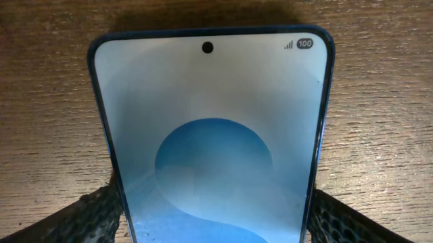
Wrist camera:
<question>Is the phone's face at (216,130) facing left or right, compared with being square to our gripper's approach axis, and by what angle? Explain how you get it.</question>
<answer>Normal (right, down, forward): x=-0.01, y=0.37, z=-0.93
Fingers: x=0.00, y=-0.44, z=0.90
Result: 0 deg</answer>
